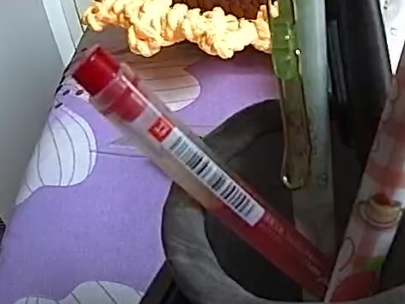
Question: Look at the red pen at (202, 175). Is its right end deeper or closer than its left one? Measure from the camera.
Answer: deeper

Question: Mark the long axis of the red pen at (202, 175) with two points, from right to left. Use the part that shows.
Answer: (328, 287) and (84, 56)

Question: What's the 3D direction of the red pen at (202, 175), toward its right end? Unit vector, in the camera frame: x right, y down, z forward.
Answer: [0.67, 0.64, 0.37]

